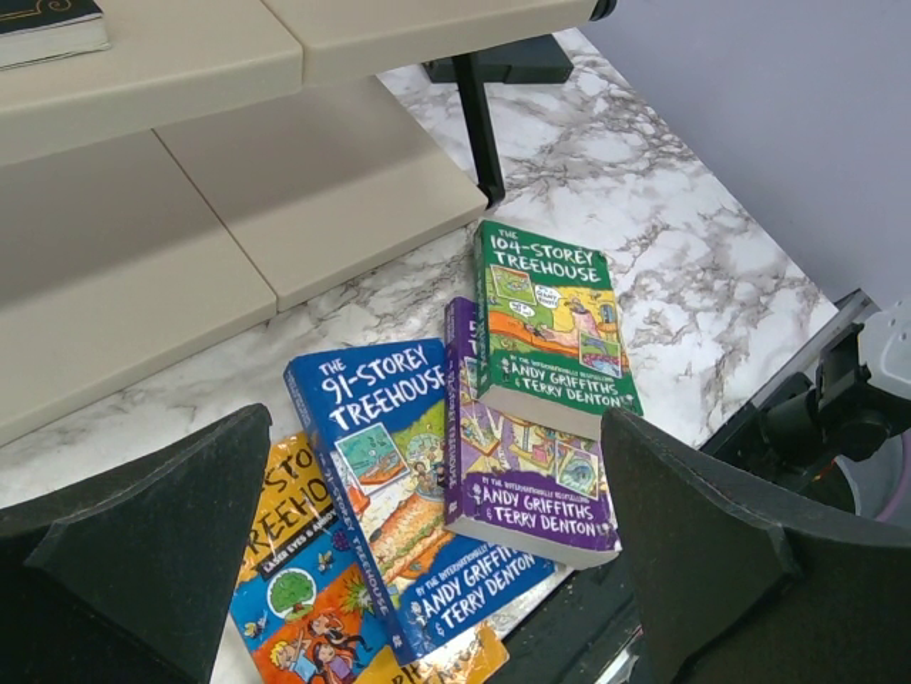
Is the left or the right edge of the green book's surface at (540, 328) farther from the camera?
right
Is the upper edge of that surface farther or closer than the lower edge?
farther
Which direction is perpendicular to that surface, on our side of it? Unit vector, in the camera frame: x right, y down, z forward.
(0.40, -0.61, -0.69)
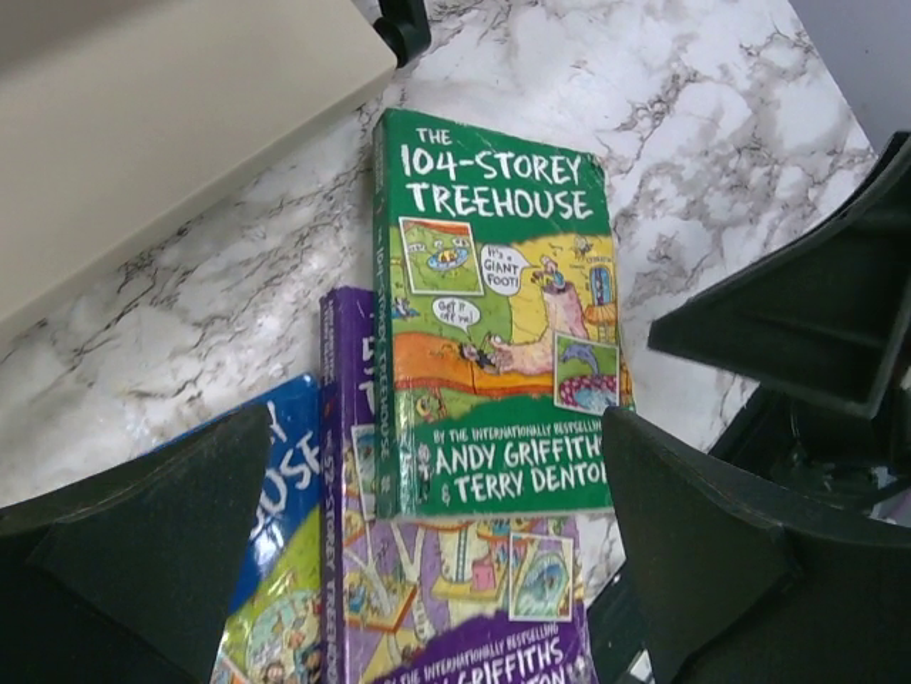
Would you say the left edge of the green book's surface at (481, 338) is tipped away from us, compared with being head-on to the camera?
no
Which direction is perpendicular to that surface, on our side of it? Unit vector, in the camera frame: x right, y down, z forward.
(0.46, -0.31, -0.83)
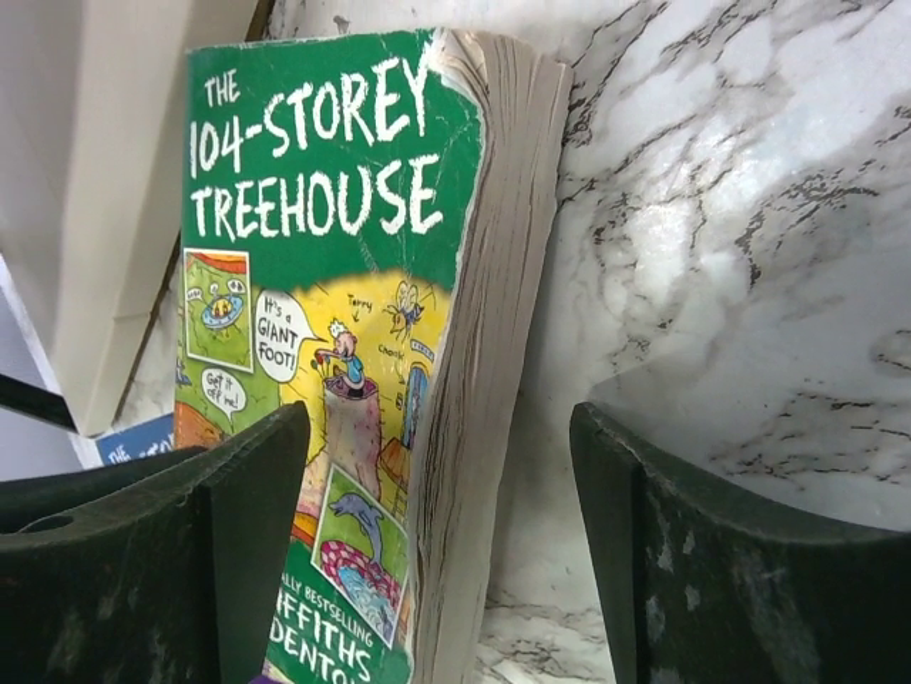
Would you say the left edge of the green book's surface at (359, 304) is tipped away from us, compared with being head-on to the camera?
yes
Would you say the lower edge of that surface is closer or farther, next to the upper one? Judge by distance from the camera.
farther
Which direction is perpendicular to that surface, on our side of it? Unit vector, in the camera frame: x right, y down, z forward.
(-0.65, 0.14, -0.75)
